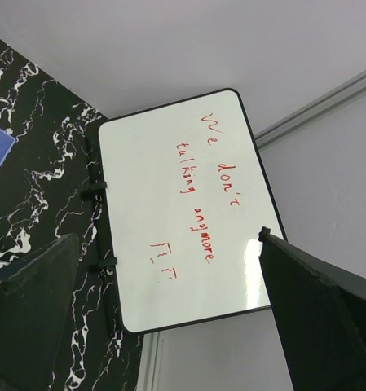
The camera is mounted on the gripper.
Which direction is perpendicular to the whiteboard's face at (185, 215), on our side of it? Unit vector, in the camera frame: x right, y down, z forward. x=-0.14, y=-0.33, z=-0.93
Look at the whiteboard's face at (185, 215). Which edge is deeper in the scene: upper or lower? The upper edge.
